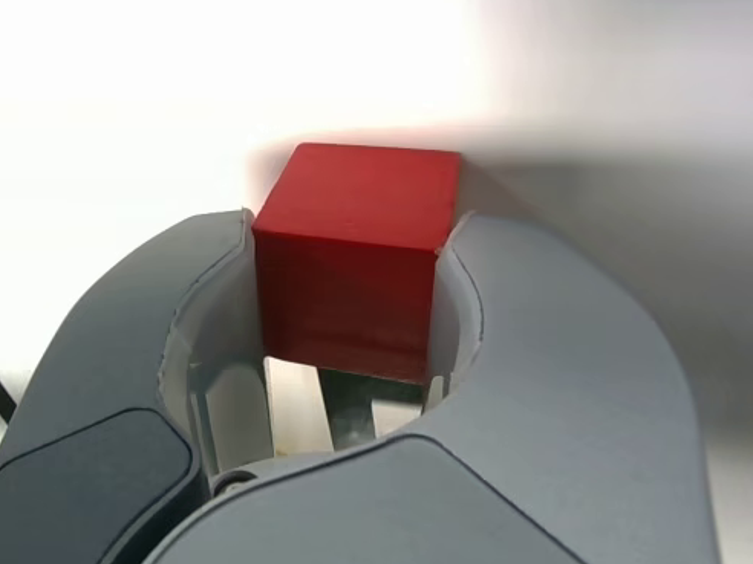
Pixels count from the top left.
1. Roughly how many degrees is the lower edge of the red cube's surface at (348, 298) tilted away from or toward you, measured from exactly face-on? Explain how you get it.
Normal (right, down, forward): [-0.16, 0.54, -0.83]
Result: 35° away
